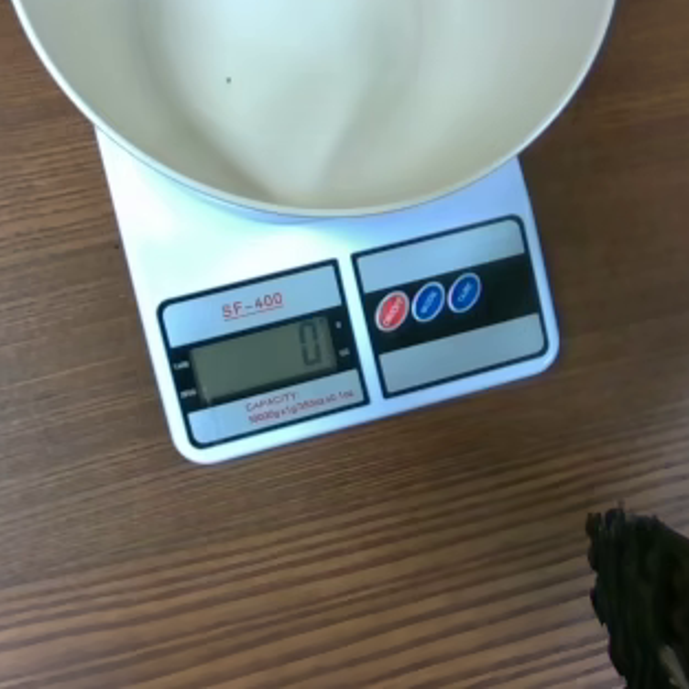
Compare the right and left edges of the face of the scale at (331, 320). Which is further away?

Right.

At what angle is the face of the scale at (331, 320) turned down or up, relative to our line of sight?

Down by 4°.

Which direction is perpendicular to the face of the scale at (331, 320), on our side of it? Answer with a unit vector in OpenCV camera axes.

[0.20, 0.10, -0.97]

